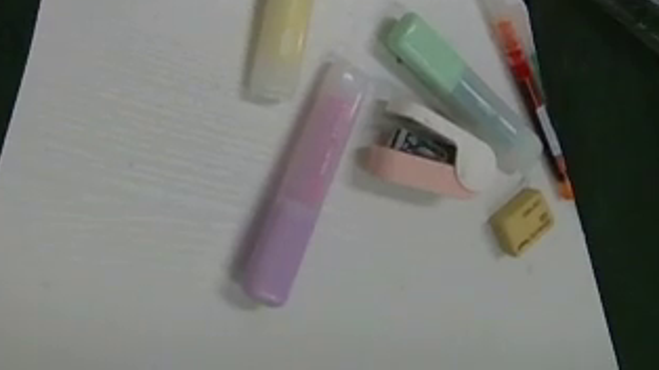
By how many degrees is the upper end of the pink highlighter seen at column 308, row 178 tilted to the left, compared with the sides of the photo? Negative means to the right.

-23

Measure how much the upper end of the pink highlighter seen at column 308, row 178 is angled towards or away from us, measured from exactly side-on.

away from us by 6°

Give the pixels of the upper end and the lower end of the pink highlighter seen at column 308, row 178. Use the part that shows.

column 354, row 66 and column 257, row 300

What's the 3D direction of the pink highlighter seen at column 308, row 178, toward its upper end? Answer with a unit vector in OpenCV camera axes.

x=0.40, y=-0.91, z=0.10

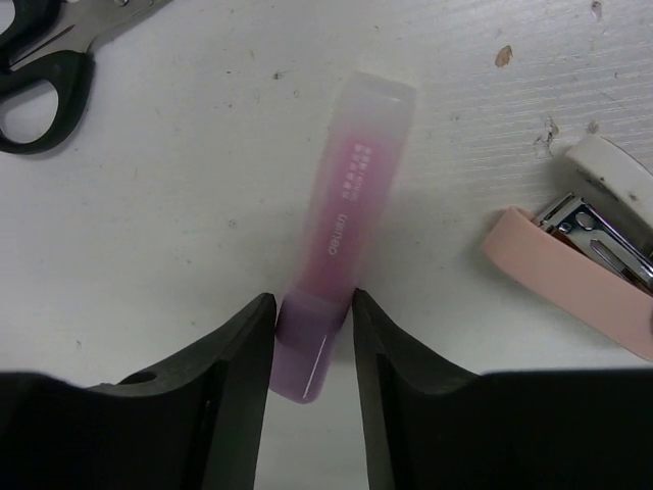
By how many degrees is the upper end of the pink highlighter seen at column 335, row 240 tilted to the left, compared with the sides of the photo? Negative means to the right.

-16

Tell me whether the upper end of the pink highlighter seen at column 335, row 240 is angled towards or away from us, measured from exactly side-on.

towards us

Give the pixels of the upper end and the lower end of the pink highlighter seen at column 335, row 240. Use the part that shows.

column 382, row 78 and column 288, row 399

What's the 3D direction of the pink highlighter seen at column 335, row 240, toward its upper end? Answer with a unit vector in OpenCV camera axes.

x=0.27, y=-0.94, z=-0.19

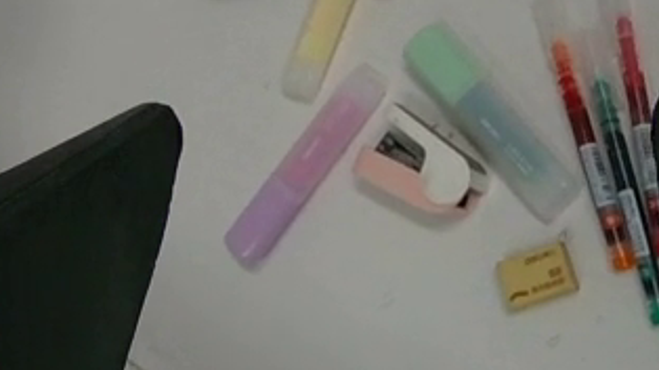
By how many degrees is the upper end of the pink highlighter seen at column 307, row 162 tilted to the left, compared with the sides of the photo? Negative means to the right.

-37

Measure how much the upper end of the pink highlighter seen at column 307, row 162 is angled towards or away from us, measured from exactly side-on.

towards us by 8°

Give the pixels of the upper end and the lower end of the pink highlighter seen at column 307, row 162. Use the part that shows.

column 375, row 70 and column 236, row 258

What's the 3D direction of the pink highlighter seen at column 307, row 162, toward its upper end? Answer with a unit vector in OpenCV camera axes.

x=0.59, y=-0.80, z=-0.14

